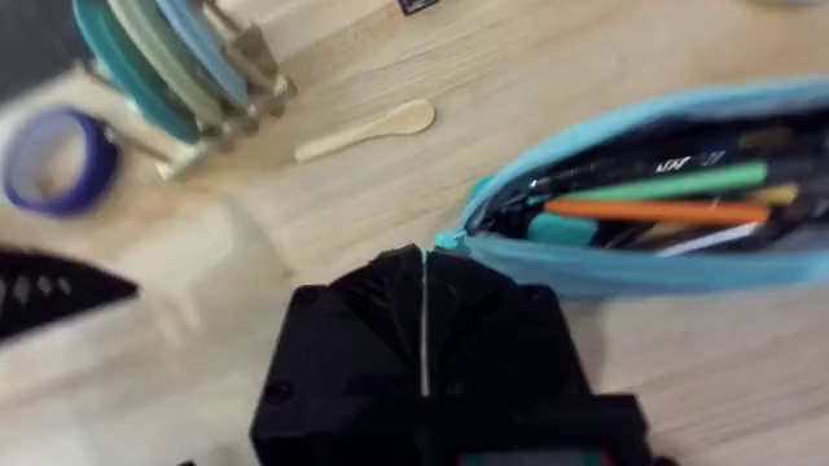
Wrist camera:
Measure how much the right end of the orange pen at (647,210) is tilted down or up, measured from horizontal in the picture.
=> Down by 2°
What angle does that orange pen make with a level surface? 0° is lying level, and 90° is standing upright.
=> 7°
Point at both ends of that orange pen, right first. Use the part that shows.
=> (769,215) and (544,206)
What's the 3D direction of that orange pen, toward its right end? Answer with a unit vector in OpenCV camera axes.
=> (0.99, 0.05, -0.13)
